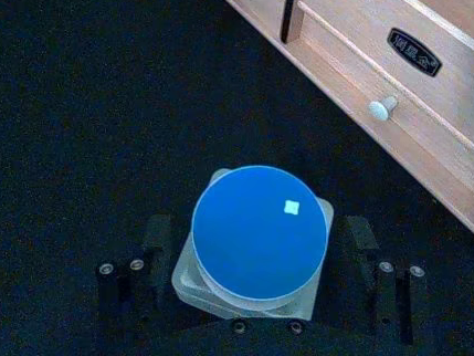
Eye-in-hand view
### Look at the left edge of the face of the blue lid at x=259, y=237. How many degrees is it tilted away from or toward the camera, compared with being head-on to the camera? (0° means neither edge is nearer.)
0°

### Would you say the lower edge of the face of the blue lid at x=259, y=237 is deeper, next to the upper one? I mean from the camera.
No

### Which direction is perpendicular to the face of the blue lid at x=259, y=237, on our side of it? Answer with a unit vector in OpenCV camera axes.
x=-0.04, y=-0.42, z=-0.90

